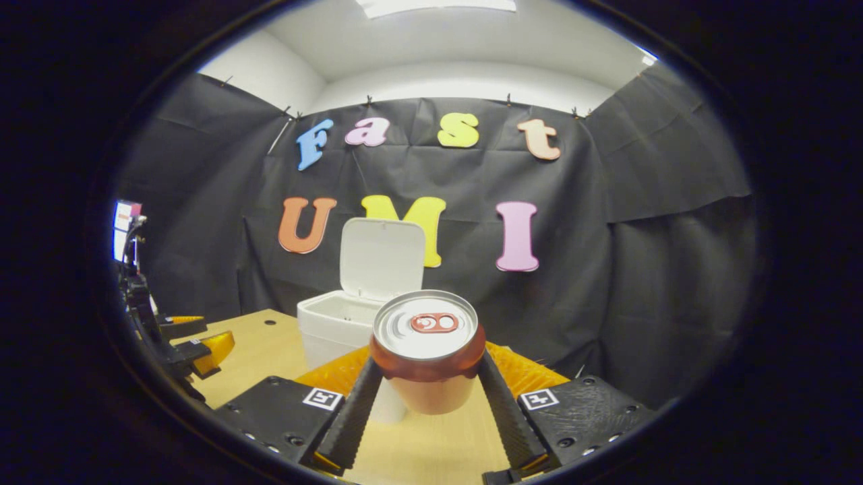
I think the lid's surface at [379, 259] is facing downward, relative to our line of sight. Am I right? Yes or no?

Yes

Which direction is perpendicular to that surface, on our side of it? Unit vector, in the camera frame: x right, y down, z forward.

x=-0.04, y=0.10, z=-0.99

